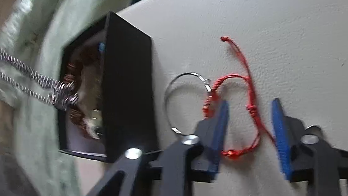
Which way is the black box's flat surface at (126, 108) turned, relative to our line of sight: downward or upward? Up.
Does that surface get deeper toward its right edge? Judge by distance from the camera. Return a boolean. True
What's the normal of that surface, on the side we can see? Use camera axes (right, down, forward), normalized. x=0.79, y=-0.20, z=-0.58
